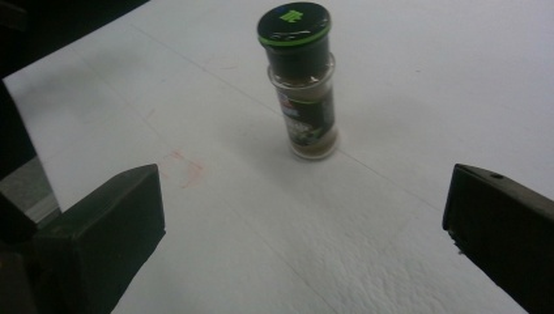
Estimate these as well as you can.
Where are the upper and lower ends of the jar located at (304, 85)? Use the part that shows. (291, 2) and (315, 159)
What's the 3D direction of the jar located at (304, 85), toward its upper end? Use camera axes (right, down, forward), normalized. x=-0.19, y=-0.62, z=-0.76
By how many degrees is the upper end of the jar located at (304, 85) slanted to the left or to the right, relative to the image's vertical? 9 degrees left
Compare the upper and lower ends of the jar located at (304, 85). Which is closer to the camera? Upper
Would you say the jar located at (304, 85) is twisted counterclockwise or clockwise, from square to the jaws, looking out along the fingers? CCW
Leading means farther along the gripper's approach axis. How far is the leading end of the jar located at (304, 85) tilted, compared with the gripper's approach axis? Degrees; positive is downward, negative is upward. 57
